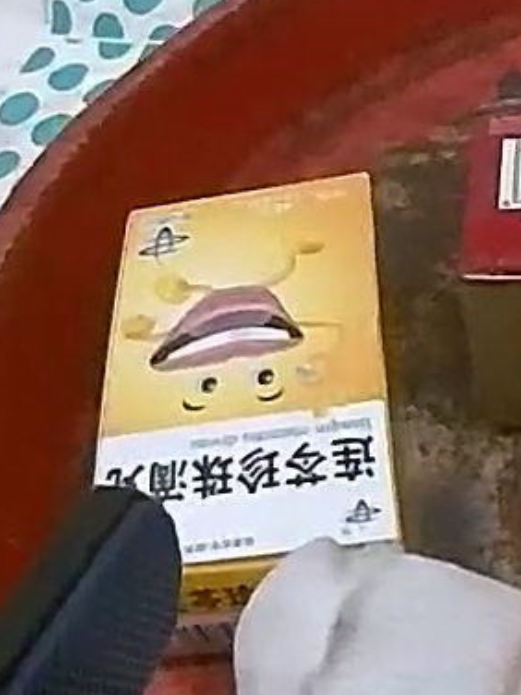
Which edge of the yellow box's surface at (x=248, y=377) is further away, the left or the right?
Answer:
The left edge
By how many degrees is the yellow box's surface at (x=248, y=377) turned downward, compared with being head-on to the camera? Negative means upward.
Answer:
-40
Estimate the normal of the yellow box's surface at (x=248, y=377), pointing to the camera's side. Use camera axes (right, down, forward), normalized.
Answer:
(-0.24, -0.64, -0.73)
